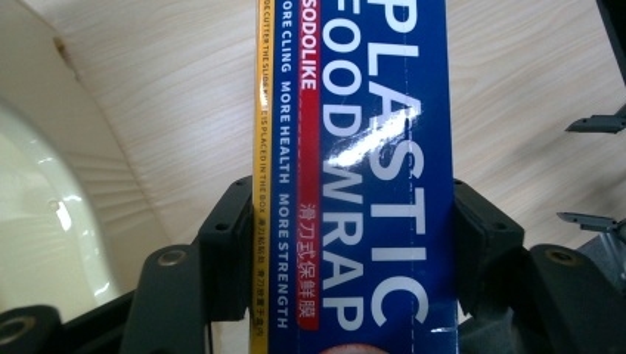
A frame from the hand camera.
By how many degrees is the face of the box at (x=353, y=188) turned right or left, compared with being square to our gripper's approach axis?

2 degrees right

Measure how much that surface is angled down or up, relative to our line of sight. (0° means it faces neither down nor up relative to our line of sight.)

4 degrees up

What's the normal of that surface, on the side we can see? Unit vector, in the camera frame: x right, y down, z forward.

x=0.04, y=-0.11, z=-0.99

